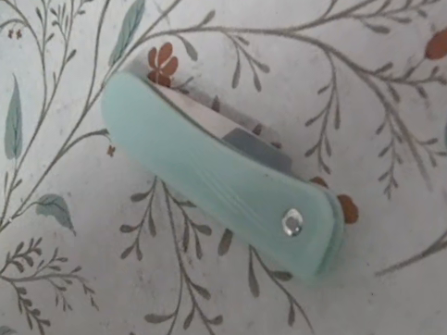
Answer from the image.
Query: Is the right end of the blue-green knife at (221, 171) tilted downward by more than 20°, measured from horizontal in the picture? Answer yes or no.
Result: yes
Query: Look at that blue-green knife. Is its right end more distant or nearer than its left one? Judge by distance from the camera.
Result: nearer
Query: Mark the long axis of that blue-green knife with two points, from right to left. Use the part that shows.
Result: (336, 253) and (104, 88)
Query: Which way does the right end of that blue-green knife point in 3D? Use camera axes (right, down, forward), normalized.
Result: x=0.65, y=0.43, z=-0.62
